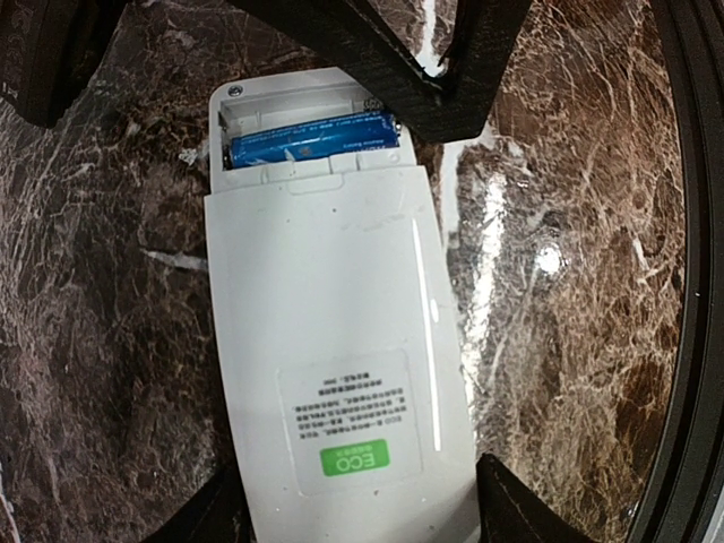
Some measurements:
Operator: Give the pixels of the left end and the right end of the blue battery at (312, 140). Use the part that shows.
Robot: (229, 157) and (396, 127)
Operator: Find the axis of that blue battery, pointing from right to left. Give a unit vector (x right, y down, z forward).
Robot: x=-0.99, y=0.16, z=-0.03
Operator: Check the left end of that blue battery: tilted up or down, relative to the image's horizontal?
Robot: Down.
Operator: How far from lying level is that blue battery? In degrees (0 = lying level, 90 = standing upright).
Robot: 3 deg.
